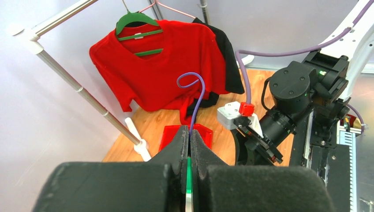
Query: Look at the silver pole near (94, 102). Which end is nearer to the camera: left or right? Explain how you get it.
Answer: Ends: right (138, 144); left (40, 52)
Axis, left to right (right, down, forward): (0.31, 0.60, 0.74)
Result: Left.
